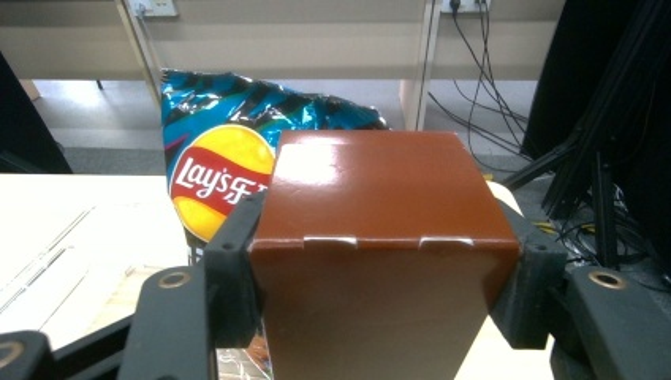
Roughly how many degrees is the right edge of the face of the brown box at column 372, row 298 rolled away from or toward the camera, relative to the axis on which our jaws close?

away by 1°

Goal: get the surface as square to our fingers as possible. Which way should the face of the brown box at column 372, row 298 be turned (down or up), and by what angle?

turn it up by 18°

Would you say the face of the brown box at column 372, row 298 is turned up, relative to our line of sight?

no

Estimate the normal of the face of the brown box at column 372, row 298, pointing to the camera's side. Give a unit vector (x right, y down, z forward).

x=0.02, y=0.57, z=-0.82

